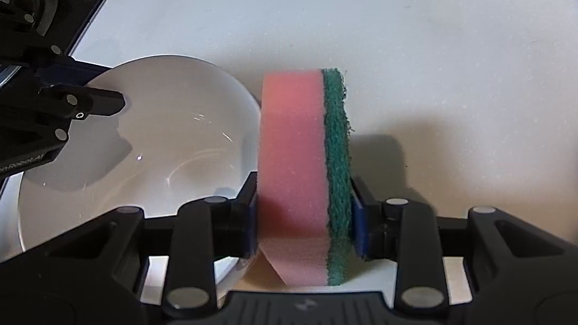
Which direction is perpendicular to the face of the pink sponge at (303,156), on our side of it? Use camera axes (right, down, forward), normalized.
(-0.06, -0.32, -0.95)
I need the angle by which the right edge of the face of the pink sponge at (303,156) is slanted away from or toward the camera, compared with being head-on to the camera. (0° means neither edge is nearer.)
toward the camera by 2 degrees
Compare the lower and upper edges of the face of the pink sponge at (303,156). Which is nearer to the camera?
the lower edge
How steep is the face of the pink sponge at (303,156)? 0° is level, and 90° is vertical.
9 degrees
